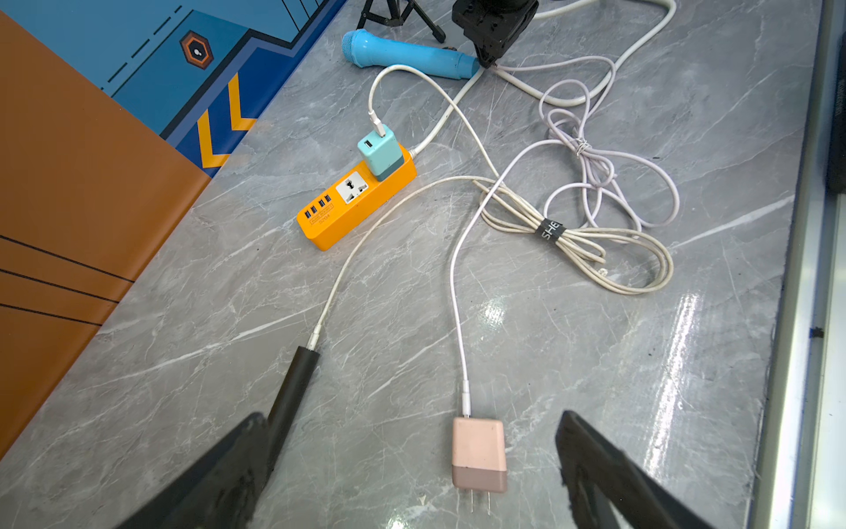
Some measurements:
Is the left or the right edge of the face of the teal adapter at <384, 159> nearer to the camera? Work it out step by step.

Normal (right, down, forward): [0.58, 0.68, -0.45]
Result: the left edge

